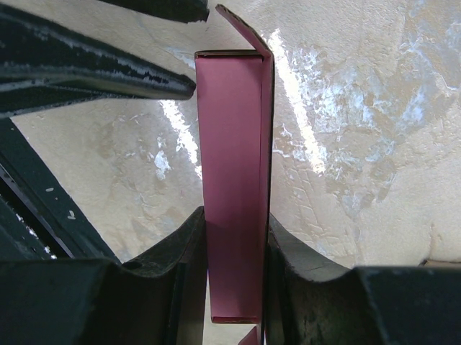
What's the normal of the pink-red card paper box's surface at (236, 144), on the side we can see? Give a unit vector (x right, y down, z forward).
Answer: [-0.08, 0.36, -0.93]
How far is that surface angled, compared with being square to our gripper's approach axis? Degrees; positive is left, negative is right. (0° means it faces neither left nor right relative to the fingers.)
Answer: 4
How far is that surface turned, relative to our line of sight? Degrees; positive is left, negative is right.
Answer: 4
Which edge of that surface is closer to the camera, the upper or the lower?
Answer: The upper edge.
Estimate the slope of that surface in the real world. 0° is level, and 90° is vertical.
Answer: 5°.
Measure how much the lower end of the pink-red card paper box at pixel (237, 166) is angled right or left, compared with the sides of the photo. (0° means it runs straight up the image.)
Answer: 1° left.
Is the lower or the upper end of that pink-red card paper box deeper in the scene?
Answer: The lower end.
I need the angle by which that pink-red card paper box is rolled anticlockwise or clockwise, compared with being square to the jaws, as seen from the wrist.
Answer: 1° clockwise.
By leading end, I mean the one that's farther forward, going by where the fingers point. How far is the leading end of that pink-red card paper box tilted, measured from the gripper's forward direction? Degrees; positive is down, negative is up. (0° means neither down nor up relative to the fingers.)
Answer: -61
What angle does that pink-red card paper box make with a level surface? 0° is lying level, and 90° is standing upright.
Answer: 1°.
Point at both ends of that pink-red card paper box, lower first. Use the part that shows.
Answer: (234, 322) and (239, 5)
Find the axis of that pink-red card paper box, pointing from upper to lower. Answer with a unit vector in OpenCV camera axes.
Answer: [-0.01, 0.93, 0.36]
